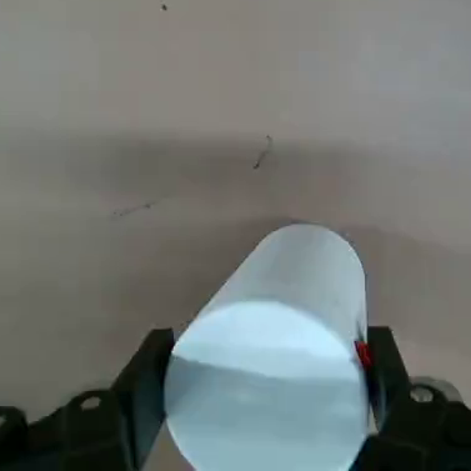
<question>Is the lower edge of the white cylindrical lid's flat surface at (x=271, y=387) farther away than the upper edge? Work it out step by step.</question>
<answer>Normal (right, down, forward): [-0.24, 0.24, -0.94]
Result: yes</answer>
